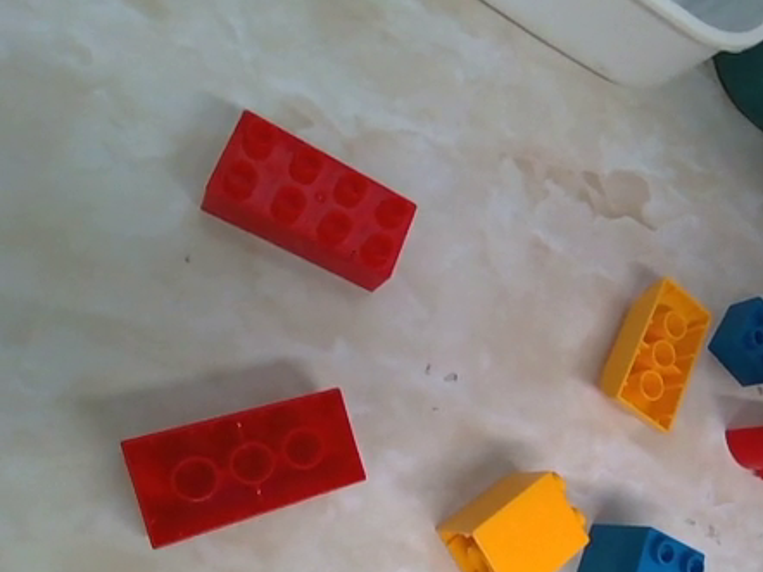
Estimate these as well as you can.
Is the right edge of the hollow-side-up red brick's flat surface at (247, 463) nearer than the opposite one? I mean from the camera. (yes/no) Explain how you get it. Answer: Normal (right, down, forward): (0.35, -0.24, -0.91)
Result: no
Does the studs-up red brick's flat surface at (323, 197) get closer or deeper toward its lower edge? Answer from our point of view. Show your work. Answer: Normal (right, down, forward): (0.34, -0.21, -0.92)
Result: closer
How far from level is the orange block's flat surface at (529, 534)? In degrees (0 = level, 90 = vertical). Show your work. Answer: Normal (right, down, forward): (0.31, -0.27, -0.91)
Up: (0.32, -0.26, -0.91)
Result: 1 degree
